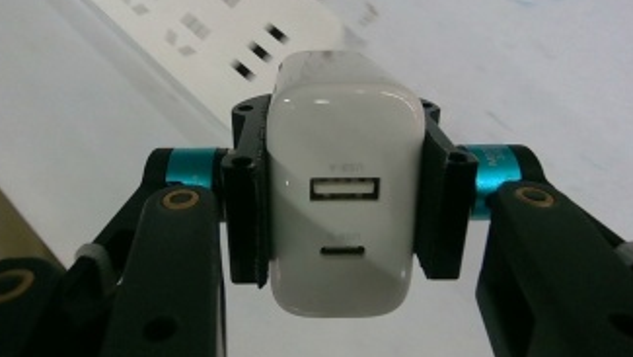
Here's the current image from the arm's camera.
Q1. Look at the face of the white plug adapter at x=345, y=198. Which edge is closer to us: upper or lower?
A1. upper

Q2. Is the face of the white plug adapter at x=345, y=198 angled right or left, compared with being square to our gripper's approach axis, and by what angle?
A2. 0 degrees

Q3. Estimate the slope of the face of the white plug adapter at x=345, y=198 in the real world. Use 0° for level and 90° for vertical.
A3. 28 degrees

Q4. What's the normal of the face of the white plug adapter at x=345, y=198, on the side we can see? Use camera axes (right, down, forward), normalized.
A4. [0.07, 0.37, -0.93]

